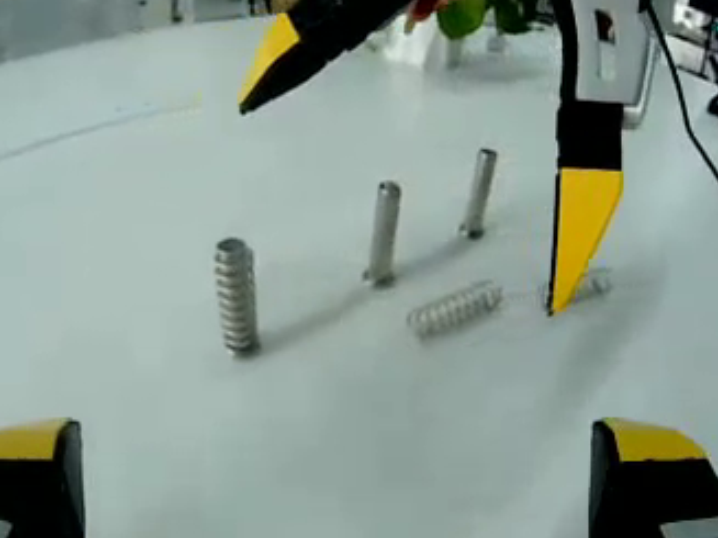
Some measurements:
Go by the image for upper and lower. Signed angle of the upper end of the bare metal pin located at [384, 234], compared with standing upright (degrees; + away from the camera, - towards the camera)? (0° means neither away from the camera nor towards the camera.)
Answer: 0
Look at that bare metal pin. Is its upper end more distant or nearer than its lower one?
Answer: nearer
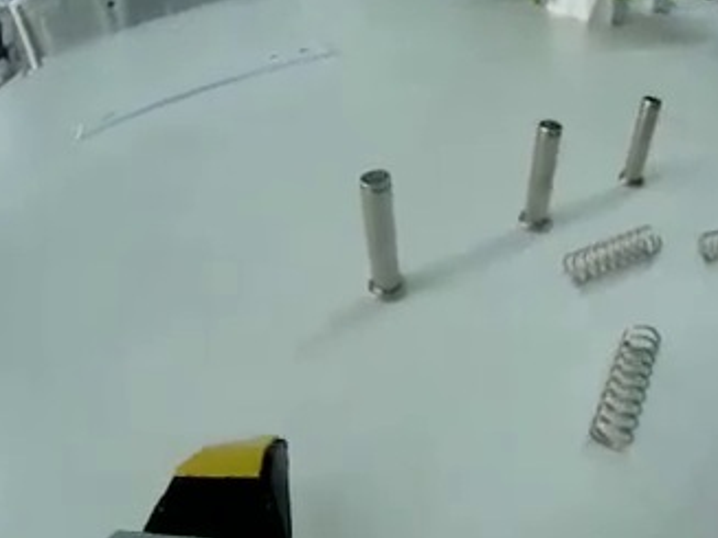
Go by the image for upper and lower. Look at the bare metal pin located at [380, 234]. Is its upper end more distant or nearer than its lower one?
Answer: nearer
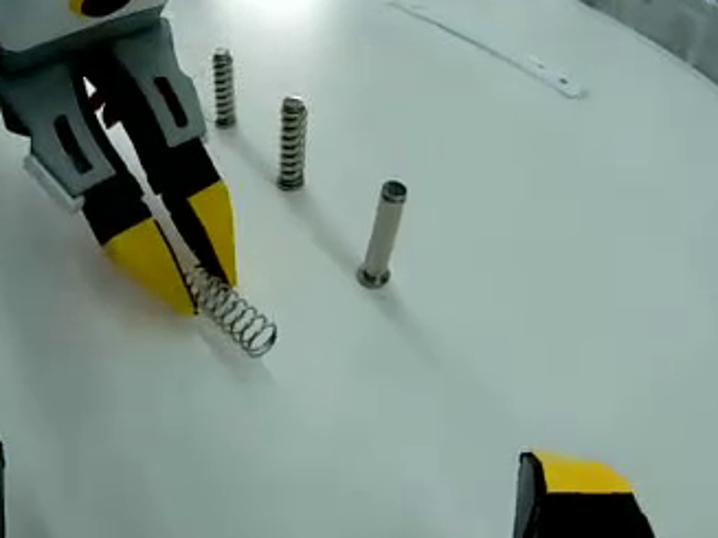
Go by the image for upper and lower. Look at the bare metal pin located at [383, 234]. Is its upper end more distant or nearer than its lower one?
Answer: nearer
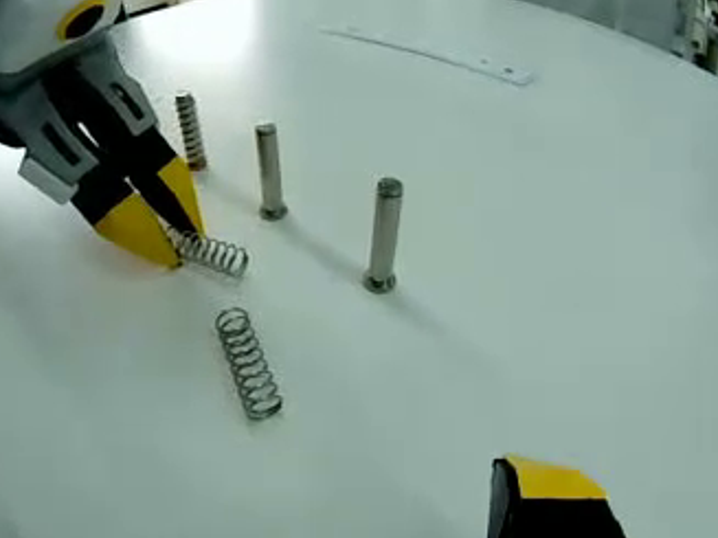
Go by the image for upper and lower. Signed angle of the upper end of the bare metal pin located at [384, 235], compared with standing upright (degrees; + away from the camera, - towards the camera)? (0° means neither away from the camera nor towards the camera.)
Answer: 1
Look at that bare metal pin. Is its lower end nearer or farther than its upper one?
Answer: farther
